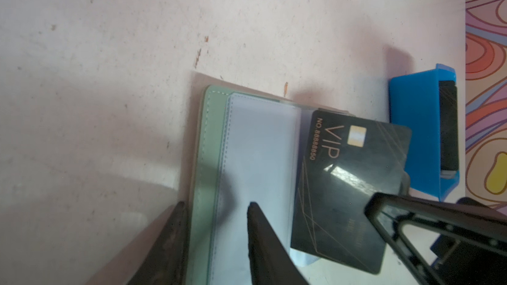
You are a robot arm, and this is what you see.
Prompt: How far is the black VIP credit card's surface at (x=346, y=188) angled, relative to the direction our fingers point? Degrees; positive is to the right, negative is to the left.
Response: -9

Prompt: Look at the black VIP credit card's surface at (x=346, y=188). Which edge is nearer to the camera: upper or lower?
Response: Upper

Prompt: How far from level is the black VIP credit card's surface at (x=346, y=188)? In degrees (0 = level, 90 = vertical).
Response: 40°

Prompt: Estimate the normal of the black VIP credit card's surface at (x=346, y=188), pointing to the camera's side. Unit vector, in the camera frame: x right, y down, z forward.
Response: (0.04, 0.20, -0.98)

